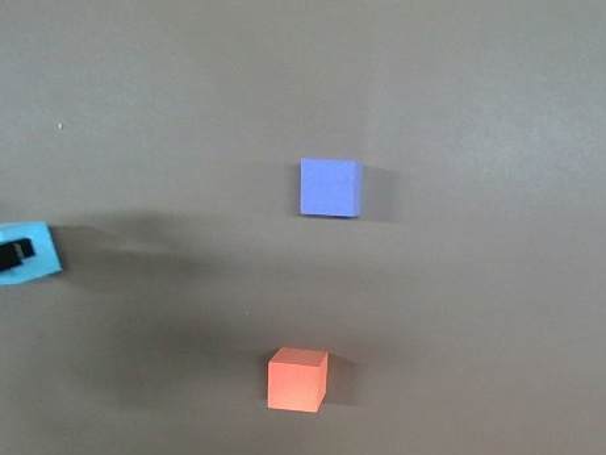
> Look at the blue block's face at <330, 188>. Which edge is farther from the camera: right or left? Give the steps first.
Normal (right, down, forward): (-0.29, 0.06, -0.95)
Result: The left edge
